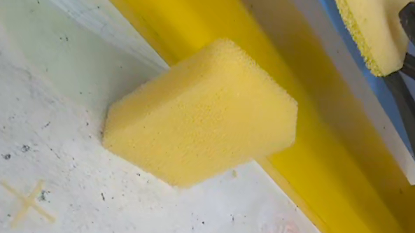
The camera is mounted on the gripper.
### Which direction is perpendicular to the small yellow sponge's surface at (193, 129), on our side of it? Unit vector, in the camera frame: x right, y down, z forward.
(-0.15, 0.79, -0.59)

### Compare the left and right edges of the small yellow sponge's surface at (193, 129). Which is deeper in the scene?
the left edge

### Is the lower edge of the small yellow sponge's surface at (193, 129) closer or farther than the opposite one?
farther

